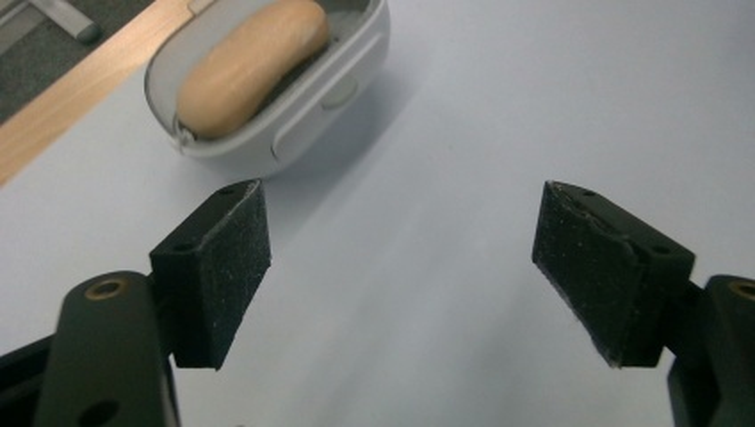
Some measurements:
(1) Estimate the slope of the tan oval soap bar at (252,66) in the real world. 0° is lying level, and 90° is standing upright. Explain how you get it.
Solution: Ends: left (183,125); right (320,7)
Axis, right to left (right, down, forward): [-0.68, 0.71, -0.19]
Up: [-0.03, -0.34, -0.94]
Result: 3 deg.
